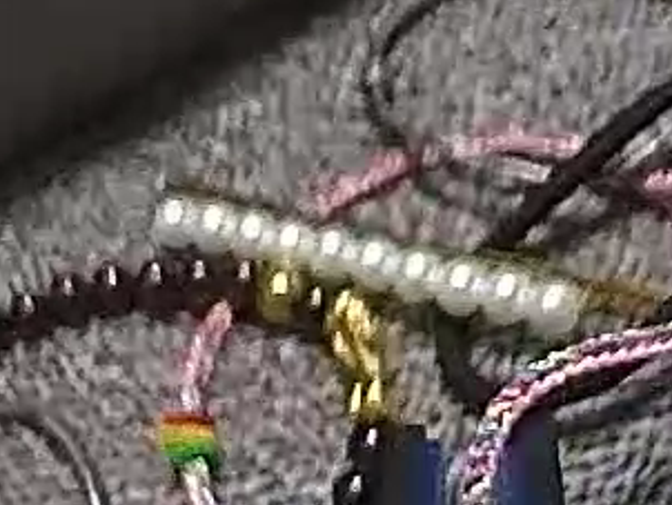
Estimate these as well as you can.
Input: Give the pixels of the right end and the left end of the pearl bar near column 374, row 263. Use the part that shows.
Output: column 591, row 316 and column 157, row 207
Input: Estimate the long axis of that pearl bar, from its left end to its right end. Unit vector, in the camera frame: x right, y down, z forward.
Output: (0.86, 0.22, -0.46)
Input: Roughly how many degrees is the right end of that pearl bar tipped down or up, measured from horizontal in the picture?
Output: 14° down
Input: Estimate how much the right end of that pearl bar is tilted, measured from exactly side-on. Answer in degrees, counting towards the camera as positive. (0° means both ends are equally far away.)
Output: 26
